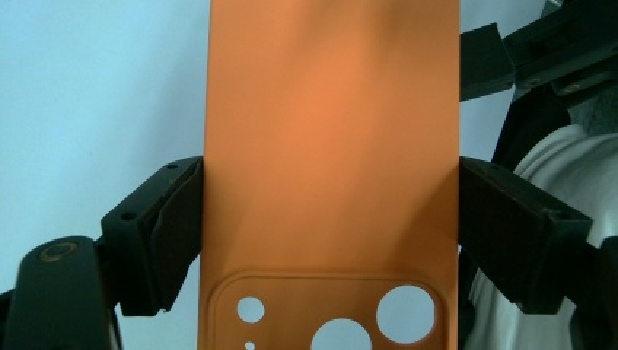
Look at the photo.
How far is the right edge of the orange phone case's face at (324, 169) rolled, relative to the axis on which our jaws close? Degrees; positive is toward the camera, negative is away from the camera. 0
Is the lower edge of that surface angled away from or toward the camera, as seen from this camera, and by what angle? toward by 3 deg
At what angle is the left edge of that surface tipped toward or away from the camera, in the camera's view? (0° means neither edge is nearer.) toward by 3 deg
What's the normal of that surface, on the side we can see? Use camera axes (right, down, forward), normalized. (0.01, -0.04, -1.00)
